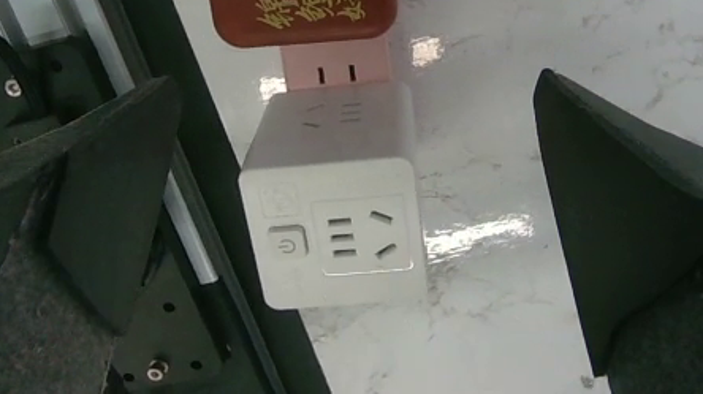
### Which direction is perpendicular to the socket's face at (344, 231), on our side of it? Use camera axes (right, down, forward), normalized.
(-0.06, 0.56, -0.83)

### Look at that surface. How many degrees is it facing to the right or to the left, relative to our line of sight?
5 degrees left

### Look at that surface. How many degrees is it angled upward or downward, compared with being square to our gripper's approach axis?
32 degrees up

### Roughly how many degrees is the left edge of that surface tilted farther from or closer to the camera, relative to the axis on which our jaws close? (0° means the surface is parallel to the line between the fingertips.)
3 degrees farther

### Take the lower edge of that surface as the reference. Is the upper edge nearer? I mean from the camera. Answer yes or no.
yes

